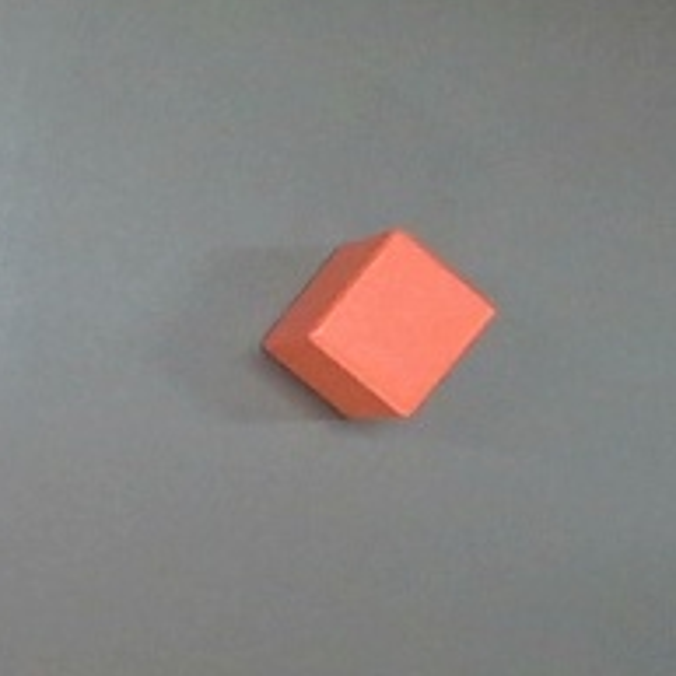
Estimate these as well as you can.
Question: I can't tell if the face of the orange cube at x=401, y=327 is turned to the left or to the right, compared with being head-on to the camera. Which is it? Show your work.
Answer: Normal (right, down, forward): (0.40, 0.03, -0.91)
Result: Right

